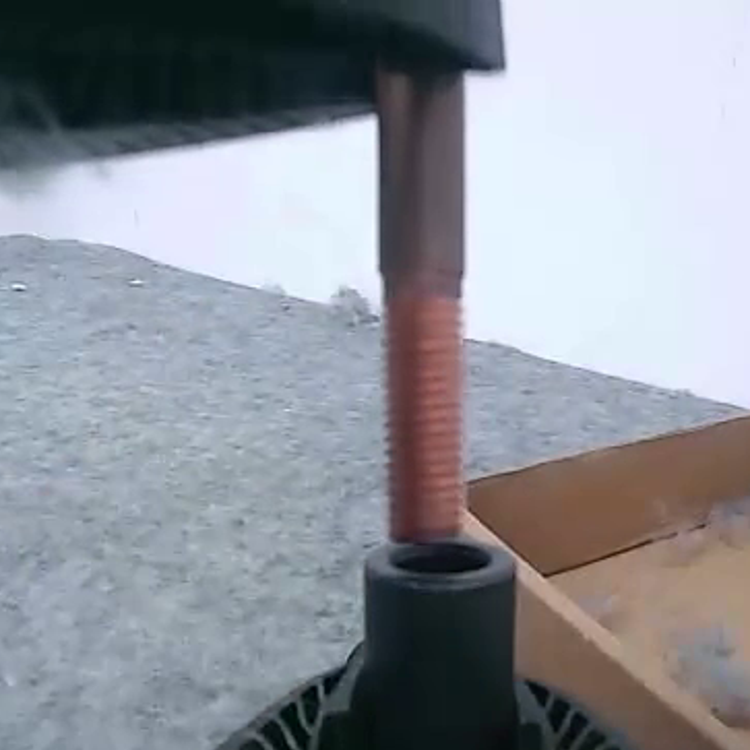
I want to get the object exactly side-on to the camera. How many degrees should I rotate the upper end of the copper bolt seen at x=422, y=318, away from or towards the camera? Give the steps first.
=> Ends: upper x=421, y=71; lower x=424, y=542
Axis, lower to upper (right, down, forward): [-0.01, -0.99, -0.15]
Result: Turn it away from the camera by 6°.
